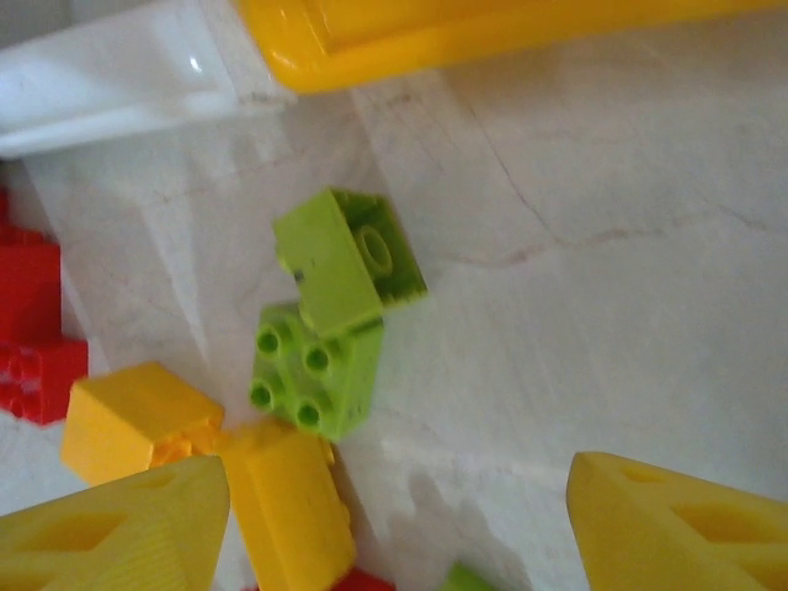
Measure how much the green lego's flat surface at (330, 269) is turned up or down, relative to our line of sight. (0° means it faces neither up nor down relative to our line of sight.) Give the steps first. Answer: Normal (right, down, forward): [-0.38, 0.12, -0.92]
Result: down by 5 degrees
